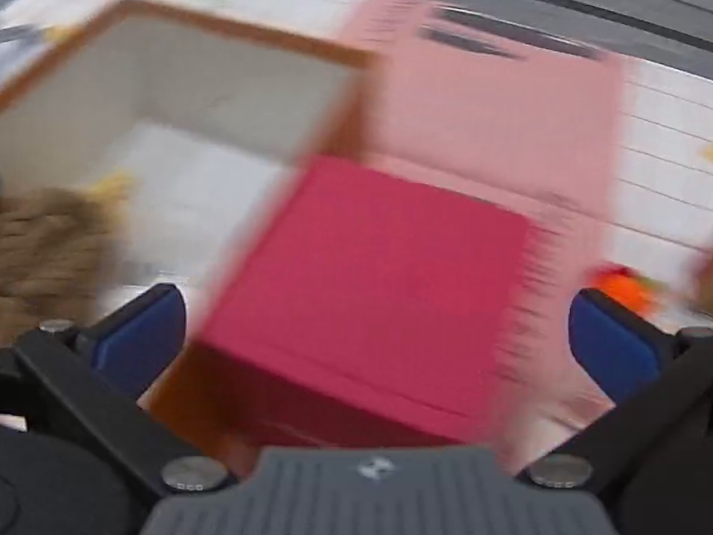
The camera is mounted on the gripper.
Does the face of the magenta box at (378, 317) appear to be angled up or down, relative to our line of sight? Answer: Up
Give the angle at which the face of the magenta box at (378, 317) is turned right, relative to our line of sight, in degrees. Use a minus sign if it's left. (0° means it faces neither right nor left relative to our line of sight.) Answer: 2
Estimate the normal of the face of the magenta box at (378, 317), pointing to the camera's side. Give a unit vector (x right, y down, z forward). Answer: x=0.01, y=-0.60, z=-0.80
